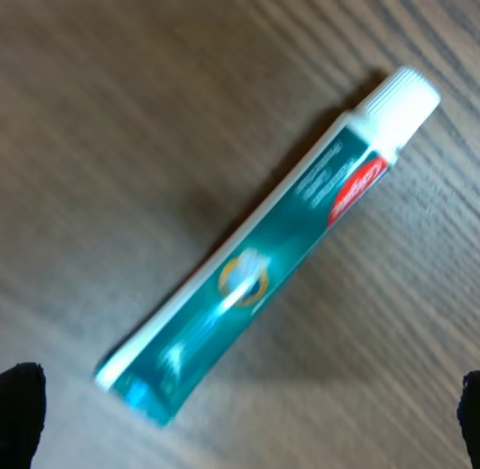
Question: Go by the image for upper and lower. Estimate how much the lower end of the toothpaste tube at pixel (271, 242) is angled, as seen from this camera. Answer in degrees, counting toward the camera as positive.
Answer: -20

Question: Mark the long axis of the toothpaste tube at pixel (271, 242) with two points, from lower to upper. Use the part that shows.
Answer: (122, 407) and (422, 75)

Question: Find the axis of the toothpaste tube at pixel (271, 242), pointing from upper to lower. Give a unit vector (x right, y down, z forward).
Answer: (-0.63, 0.72, 0.30)

